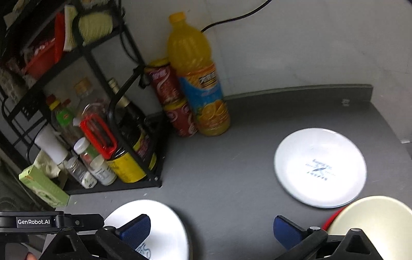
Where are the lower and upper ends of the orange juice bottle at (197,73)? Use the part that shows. (218,134) and (175,13)
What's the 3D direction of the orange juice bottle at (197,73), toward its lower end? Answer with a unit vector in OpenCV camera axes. [0.29, 0.80, 0.53]
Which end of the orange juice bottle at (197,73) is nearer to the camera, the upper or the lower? The upper end.
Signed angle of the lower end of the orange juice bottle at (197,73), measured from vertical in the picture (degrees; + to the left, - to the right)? -19
